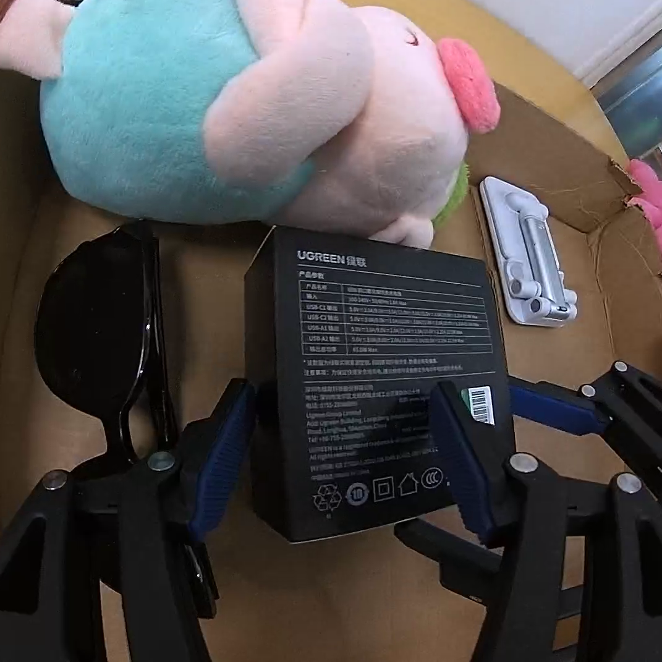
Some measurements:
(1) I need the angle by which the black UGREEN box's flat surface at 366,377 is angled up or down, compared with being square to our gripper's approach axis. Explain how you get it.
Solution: Normal (right, down, forward): [0.40, -0.25, -0.88]
Fingers: [0.01, -0.37, 0.93]
Result: up by 38 degrees
